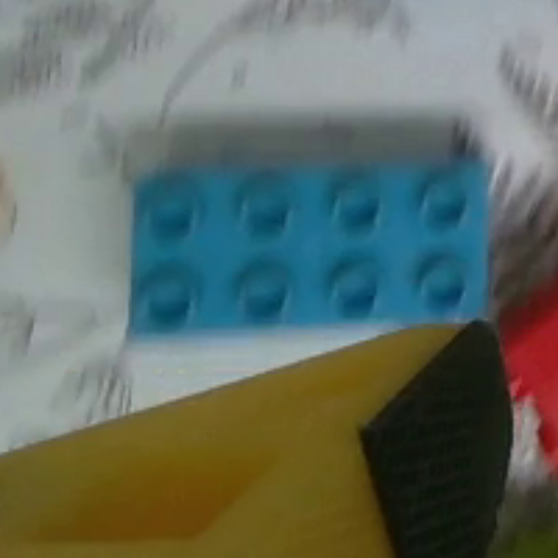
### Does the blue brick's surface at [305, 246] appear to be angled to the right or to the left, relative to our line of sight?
Left.

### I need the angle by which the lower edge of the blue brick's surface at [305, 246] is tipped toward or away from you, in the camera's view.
Away by 8 degrees.

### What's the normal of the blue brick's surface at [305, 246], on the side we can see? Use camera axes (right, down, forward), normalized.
x=-0.17, y=0.17, z=-0.97

